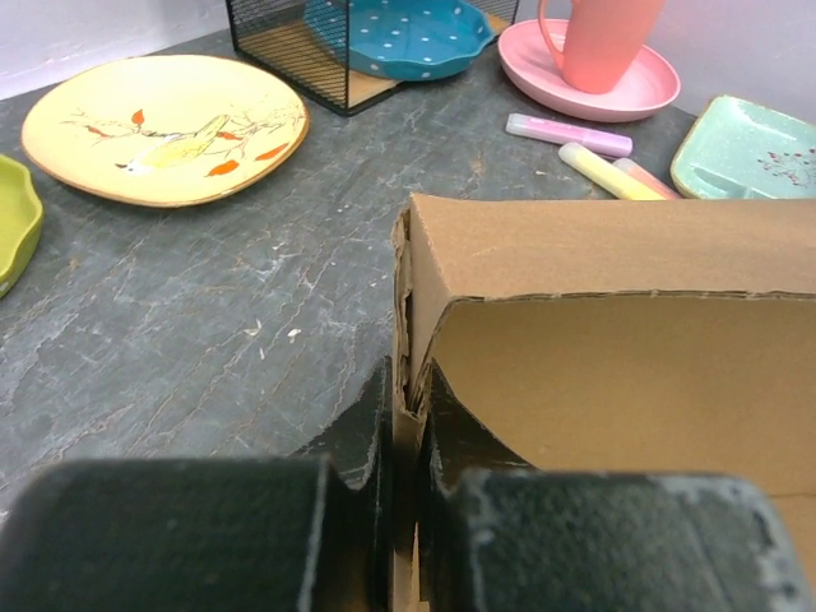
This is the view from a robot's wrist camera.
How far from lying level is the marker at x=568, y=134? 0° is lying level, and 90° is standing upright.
3 degrees.

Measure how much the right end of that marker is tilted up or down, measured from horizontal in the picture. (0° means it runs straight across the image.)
Down by 12 degrees.

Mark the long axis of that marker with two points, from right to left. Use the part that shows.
x=632, y=148 and x=507, y=121

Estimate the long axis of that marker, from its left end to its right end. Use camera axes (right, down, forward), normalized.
[0.96, 0.25, -0.14]

